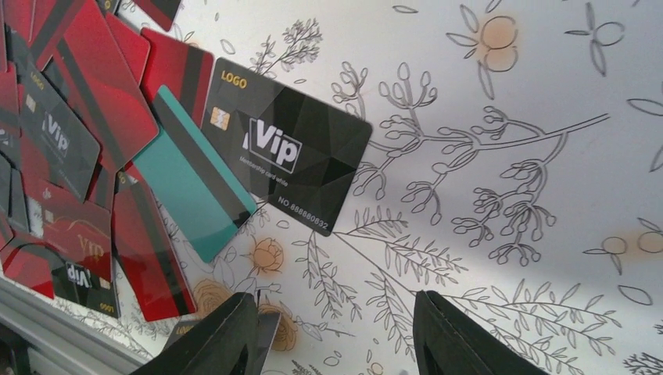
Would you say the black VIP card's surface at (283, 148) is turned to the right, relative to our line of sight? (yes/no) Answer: no
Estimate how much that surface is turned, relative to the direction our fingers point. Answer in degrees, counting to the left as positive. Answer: 24
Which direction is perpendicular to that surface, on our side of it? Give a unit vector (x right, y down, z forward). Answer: x=-0.44, y=0.17, z=-0.88
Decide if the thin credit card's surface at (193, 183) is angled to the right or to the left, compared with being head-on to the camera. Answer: to the left
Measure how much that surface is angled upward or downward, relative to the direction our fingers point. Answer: upward by 14 deg
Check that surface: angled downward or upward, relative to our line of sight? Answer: downward
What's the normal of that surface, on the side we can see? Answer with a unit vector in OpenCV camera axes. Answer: x=-0.44, y=0.17, z=-0.88
